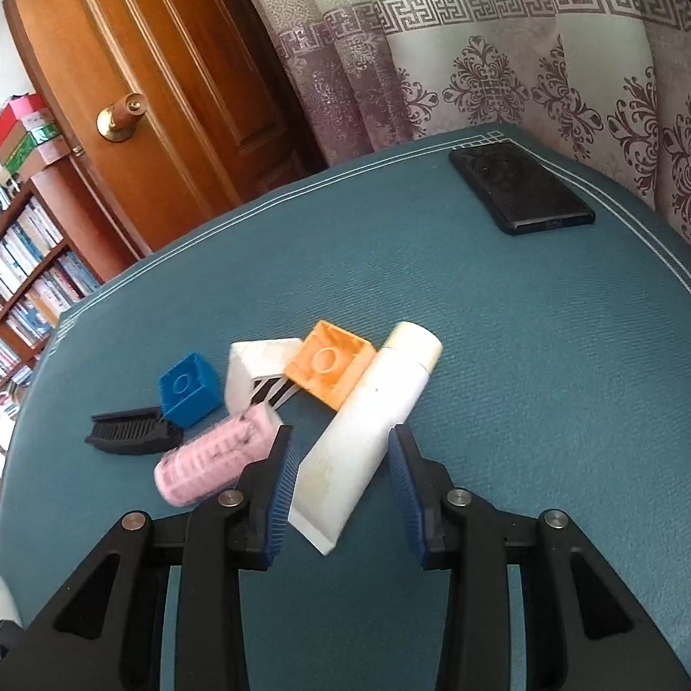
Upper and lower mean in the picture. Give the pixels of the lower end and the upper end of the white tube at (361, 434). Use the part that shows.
(296, 539) and (420, 326)

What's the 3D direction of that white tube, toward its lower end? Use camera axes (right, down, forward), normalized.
(-0.50, 0.84, -0.21)

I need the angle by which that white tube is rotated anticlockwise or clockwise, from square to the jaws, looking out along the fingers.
33 degrees clockwise

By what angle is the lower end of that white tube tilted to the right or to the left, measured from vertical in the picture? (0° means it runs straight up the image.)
30 degrees left

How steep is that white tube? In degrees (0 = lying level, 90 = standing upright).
11 degrees

